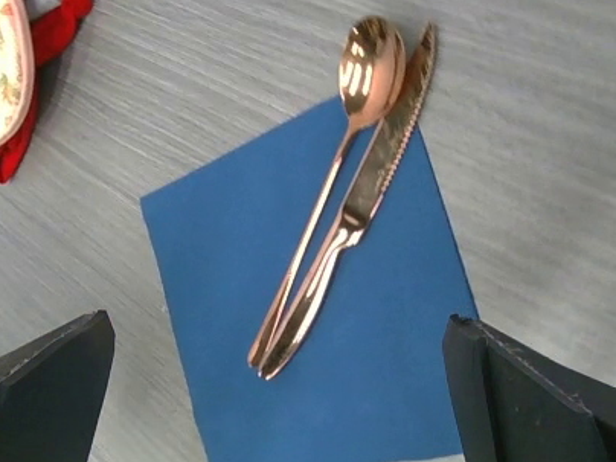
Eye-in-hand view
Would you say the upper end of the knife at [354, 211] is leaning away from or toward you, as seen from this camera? toward
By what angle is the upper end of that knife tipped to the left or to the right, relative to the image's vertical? right by 27 degrees
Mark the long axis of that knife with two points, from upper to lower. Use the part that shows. [446, 30] and [268, 380]
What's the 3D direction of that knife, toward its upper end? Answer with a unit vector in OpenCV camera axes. x=0.42, y=-0.87, z=-0.26
